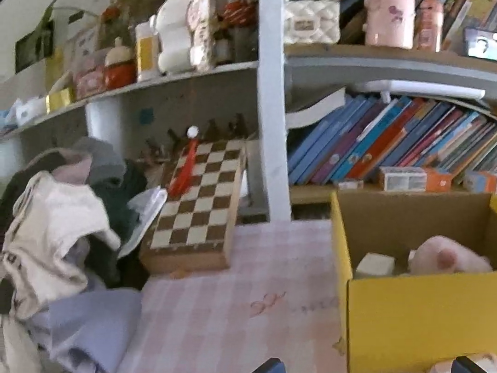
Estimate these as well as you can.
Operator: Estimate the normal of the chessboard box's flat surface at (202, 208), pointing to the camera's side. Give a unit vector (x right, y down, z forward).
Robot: [-0.16, -0.73, -0.67]
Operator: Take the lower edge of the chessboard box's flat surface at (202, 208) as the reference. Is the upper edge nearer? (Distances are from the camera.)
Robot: No
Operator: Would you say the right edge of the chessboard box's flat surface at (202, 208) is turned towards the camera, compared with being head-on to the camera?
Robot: Yes
